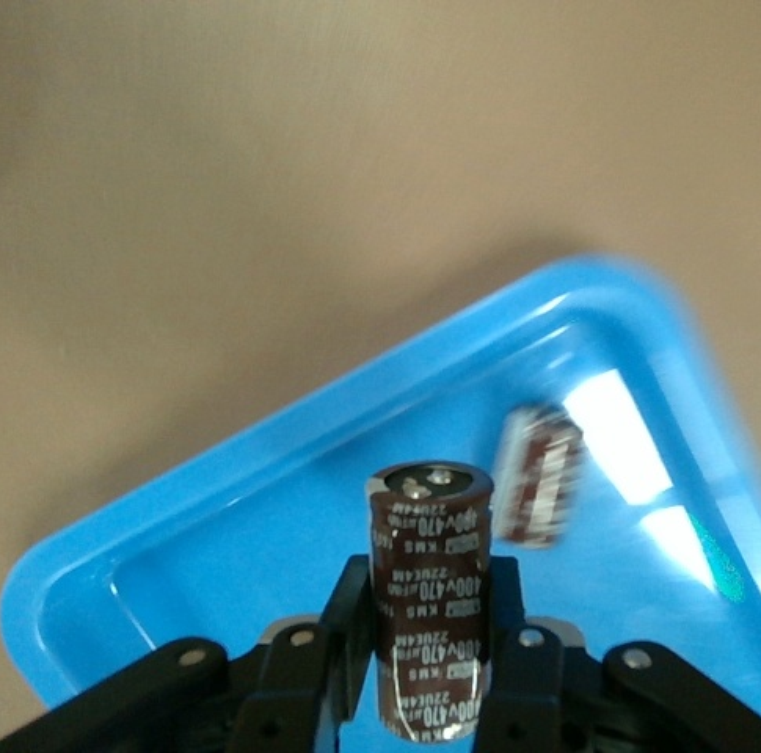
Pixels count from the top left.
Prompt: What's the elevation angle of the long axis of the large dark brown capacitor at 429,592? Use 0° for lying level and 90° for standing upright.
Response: 2°

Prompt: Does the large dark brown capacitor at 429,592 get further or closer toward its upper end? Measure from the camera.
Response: closer

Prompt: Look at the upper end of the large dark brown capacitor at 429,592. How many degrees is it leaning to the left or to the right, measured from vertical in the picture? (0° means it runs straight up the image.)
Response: 1° to the left

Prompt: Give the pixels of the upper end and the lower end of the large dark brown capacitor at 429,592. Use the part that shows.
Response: 427,461 and 430,741

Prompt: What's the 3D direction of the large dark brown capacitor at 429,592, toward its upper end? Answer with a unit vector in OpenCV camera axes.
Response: (-0.02, -0.99, -0.12)

